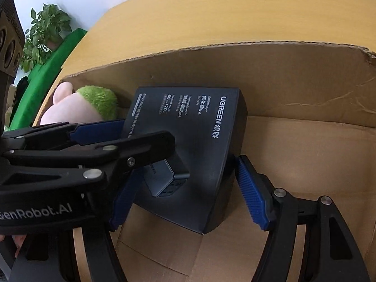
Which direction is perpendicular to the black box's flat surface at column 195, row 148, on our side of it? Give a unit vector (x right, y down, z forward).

(-0.43, -0.20, -0.88)

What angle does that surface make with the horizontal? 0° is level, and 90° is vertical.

9 degrees

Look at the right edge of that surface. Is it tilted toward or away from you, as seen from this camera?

toward me

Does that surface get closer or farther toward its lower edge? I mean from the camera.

closer

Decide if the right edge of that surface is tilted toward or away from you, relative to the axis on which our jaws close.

toward me

